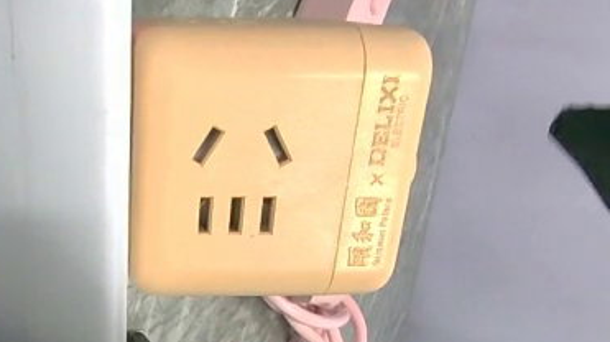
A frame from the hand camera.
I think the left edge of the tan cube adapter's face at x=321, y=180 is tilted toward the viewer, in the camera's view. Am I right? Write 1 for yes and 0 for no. 1
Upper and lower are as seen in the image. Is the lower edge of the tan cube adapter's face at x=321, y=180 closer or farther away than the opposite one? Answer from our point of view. Farther away.
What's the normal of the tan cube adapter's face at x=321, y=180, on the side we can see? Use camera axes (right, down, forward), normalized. x=0.33, y=0.23, z=-0.92
